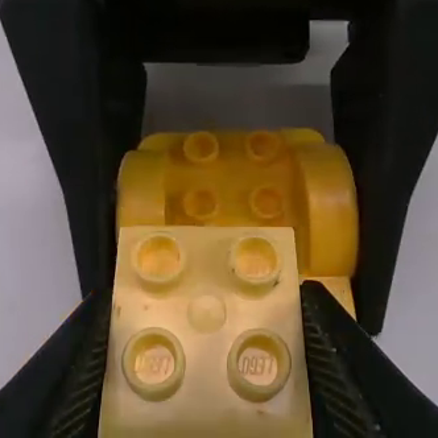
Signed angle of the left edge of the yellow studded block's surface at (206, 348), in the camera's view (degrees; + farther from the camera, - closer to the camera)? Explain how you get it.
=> Normal (right, down, forward): (-0.01, -0.31, -0.95)
Result: 2
